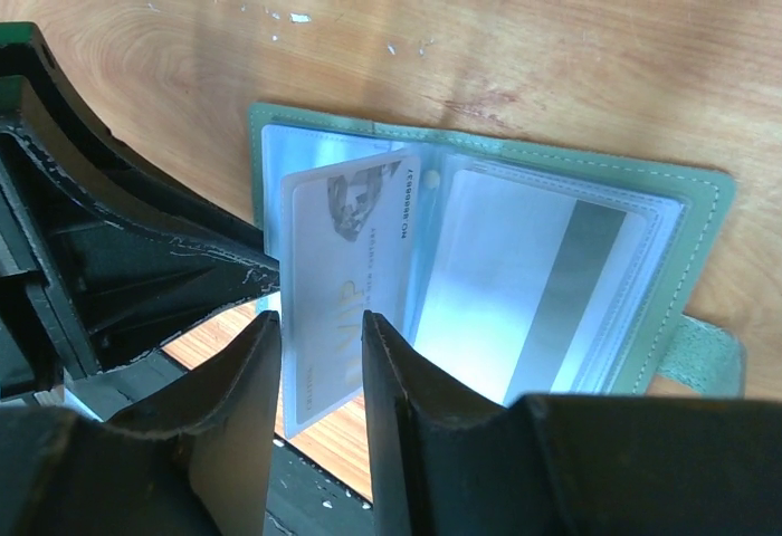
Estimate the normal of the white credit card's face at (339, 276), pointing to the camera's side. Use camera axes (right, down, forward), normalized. [0.78, 0.31, -0.54]
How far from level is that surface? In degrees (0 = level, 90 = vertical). 77 degrees
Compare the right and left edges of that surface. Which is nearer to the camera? left
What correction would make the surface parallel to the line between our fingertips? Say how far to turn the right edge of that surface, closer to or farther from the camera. turn it 44 degrees closer to the camera
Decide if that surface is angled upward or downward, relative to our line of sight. down
